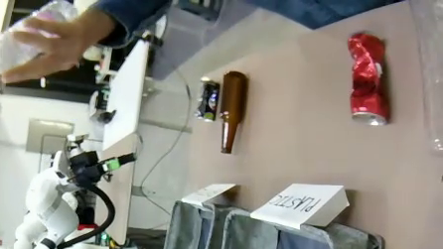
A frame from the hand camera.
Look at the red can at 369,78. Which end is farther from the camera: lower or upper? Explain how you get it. Ends: lower 369,124; upper 366,33
Axis, upper to lower (right, down, forward): [-0.13, 0.95, -0.30]
Result: upper
